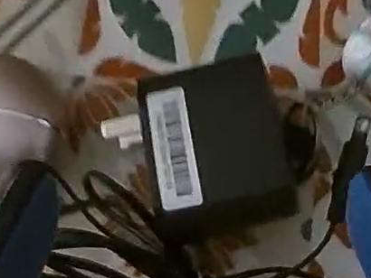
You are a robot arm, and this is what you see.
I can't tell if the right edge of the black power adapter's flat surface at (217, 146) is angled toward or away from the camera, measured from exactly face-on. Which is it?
toward
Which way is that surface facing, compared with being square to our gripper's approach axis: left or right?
left
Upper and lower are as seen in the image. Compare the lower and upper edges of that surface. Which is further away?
upper
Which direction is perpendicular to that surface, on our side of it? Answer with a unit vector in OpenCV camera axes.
x=-0.24, y=-0.28, z=-0.93
